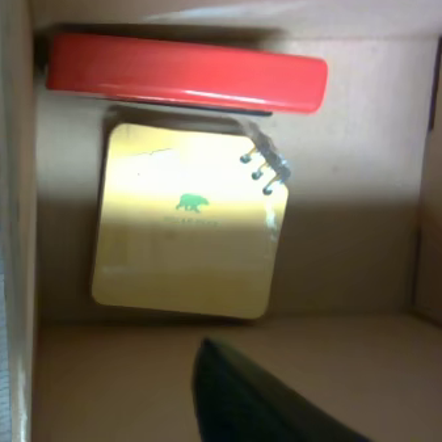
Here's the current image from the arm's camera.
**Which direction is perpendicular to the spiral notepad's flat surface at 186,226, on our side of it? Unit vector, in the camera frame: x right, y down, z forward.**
x=0.34, y=0.23, z=-0.91

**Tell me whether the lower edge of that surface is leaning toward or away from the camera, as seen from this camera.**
Away.

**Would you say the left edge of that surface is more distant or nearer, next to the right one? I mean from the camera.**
Nearer.

